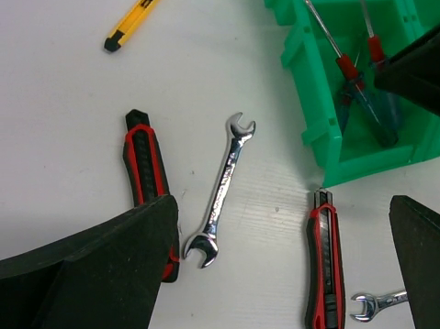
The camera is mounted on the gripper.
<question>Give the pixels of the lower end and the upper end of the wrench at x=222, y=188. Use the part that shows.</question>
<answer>x=197, y=267 and x=245, y=114</answer>
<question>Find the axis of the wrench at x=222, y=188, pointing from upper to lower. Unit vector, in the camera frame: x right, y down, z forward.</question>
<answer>(-0.30, 0.94, -0.18)</answer>
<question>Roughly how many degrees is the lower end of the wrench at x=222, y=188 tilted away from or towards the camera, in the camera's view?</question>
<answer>7° towards the camera</answer>
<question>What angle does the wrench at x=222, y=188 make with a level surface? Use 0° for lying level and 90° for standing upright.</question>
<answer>0°</answer>
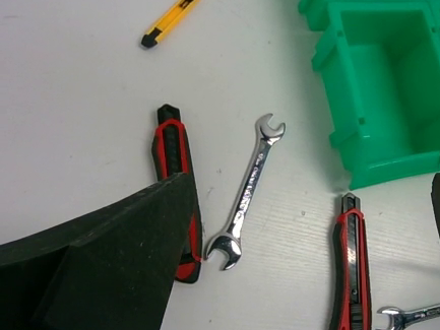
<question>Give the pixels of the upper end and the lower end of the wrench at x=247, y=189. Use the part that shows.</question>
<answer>x=274, y=115 and x=219, y=268</answer>
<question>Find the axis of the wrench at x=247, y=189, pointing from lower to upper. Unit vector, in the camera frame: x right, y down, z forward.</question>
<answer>(0.34, -0.91, 0.22)</answer>
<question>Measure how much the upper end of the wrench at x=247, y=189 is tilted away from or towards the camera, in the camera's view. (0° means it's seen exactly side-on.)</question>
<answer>11° away from the camera</answer>
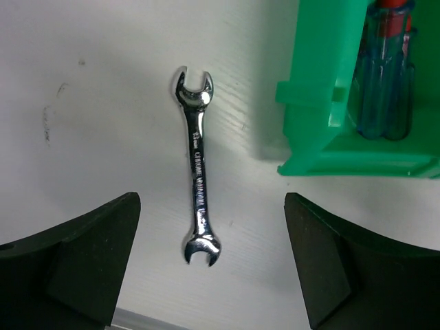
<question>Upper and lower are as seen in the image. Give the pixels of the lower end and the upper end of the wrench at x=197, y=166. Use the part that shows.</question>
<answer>x=204, y=266 and x=191, y=66</answer>
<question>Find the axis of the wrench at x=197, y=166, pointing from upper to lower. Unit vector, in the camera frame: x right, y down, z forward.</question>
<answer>(0.04, 0.96, 0.26)</answer>
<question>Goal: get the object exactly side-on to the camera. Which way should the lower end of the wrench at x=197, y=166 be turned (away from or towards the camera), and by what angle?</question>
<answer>turn it 17° towards the camera</answer>
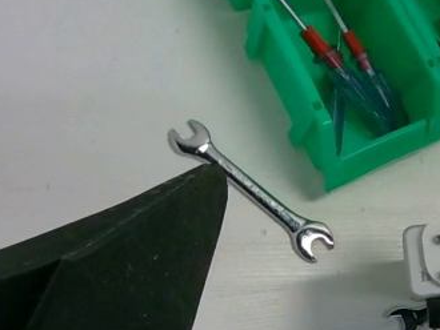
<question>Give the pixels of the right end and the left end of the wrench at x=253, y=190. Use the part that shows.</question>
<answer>x=328, y=253 and x=176, y=124</answer>
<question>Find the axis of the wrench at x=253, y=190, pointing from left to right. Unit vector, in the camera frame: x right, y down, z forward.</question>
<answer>(0.74, 0.66, -0.14)</answer>
